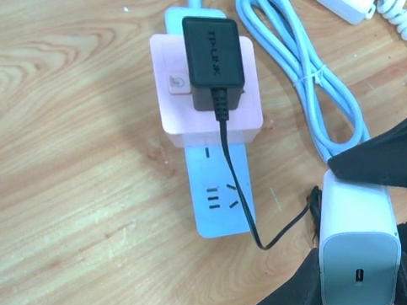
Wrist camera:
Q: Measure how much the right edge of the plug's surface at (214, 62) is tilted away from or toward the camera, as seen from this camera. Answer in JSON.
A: {"direction": "away", "degrees": 3}
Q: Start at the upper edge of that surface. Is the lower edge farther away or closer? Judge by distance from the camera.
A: closer
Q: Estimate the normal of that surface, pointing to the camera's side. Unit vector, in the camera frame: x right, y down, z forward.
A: [0.00, -0.11, -0.99]
